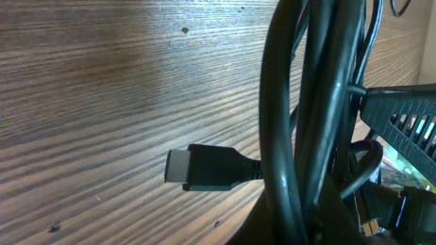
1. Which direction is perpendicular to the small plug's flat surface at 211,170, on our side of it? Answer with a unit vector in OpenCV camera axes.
[0.29, 0.05, -0.96]
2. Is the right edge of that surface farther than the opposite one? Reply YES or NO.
YES
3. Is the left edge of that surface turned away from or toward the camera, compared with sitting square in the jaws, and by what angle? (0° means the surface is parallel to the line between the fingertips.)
32° toward the camera
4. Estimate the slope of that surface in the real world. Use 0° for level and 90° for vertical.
32°
